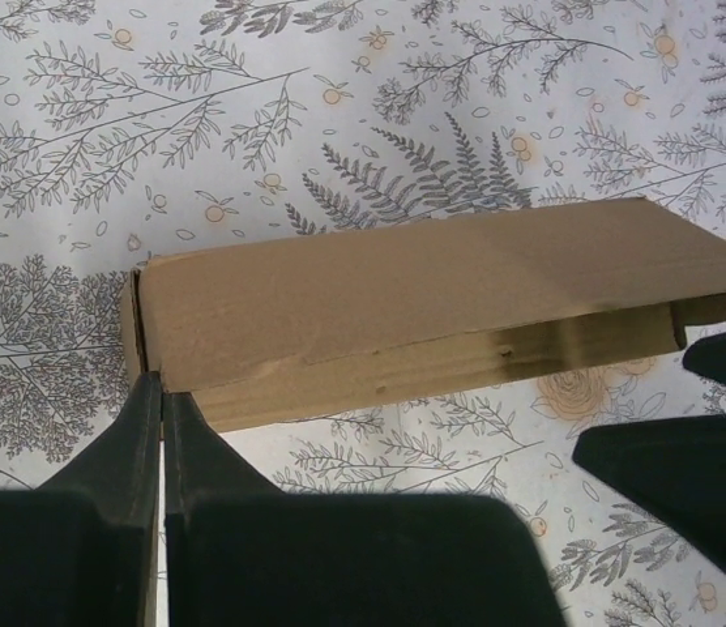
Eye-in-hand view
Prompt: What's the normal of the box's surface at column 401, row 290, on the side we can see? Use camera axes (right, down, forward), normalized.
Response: x=0.19, y=-0.74, z=-0.65

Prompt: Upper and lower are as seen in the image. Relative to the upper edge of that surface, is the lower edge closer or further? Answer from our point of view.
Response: closer

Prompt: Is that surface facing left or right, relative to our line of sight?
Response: right

